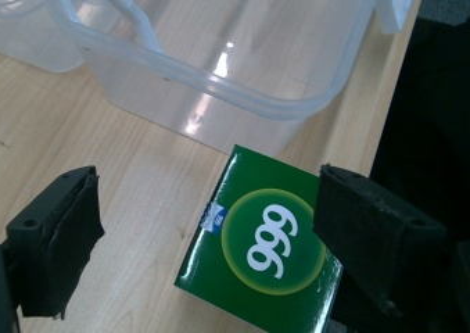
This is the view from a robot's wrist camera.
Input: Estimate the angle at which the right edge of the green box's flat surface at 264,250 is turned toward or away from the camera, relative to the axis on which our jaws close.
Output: toward by 4°
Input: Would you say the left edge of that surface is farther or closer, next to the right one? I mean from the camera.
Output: closer
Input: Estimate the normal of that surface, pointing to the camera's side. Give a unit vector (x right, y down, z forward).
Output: (0.12, -0.30, -0.95)
